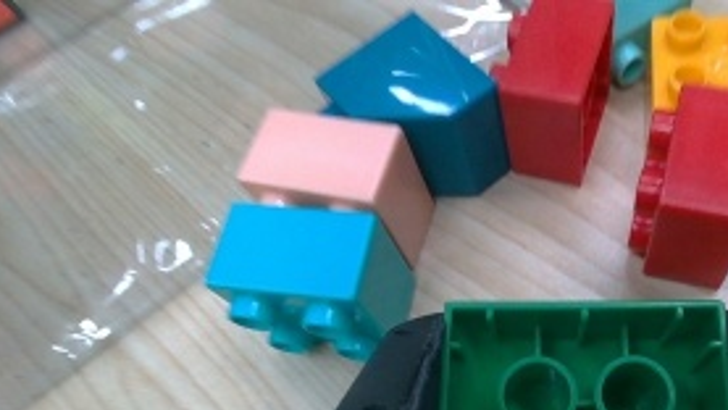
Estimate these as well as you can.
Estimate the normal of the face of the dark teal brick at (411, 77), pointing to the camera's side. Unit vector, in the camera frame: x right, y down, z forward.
[-0.31, -0.50, -0.81]
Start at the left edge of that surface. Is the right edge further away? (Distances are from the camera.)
No.
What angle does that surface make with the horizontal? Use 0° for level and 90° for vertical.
1 degree.
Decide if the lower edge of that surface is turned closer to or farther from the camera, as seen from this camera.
Closer to the camera.
